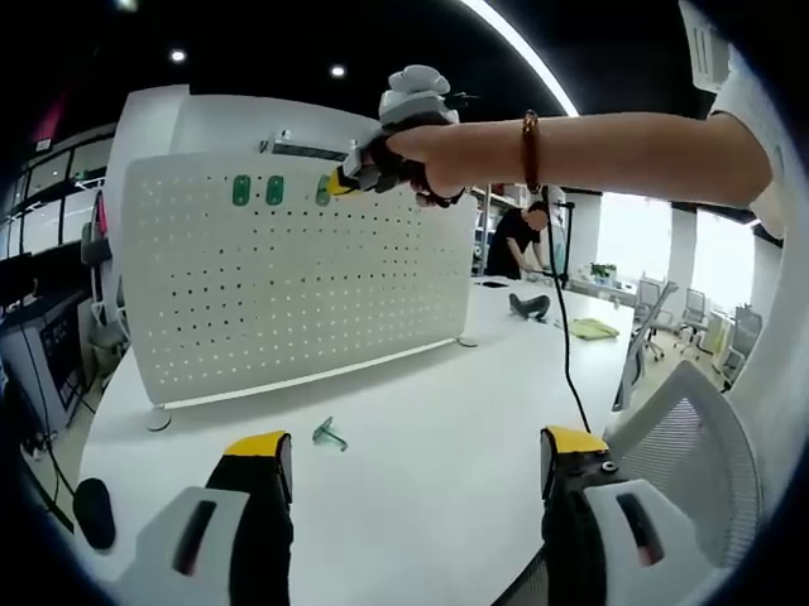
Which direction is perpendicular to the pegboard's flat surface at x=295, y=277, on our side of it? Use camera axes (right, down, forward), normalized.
x=0.63, y=0.23, z=-0.74
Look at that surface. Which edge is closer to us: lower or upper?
Upper
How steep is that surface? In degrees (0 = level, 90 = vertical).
90 degrees
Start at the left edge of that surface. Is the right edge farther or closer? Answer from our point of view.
Farther
